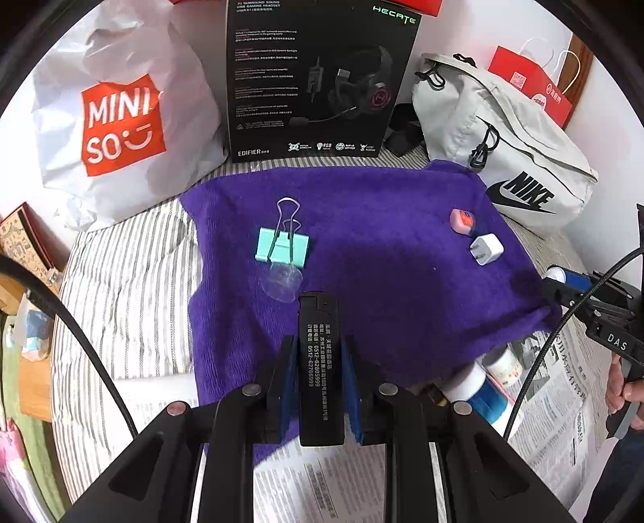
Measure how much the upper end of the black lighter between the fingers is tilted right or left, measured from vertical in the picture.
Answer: 0°
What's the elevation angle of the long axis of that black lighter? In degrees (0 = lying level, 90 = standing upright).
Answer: 2°
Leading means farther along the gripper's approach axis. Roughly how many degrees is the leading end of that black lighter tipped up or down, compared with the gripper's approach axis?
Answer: 43° up
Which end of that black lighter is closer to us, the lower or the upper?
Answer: lower
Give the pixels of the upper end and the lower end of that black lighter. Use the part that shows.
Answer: (320, 291) and (320, 446)
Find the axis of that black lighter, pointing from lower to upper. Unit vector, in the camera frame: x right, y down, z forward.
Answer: [-0.01, -0.81, 0.59]
